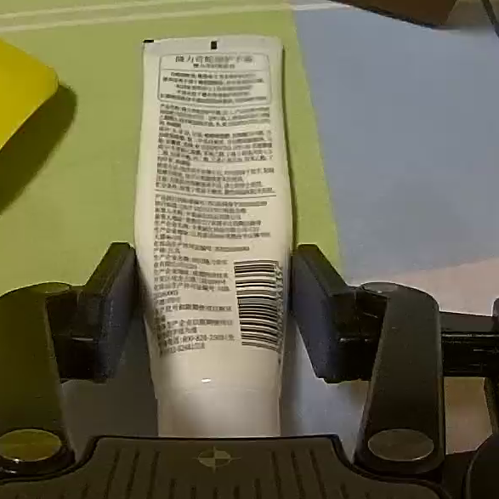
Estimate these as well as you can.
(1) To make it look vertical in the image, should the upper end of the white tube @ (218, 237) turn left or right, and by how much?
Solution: Turn it right by 2 deg
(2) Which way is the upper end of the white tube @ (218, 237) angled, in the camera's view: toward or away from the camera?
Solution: Away
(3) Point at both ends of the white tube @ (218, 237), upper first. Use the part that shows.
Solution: (211, 35) and (224, 438)
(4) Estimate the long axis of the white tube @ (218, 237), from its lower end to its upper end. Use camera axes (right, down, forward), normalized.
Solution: [-0.05, -0.91, 0.40]
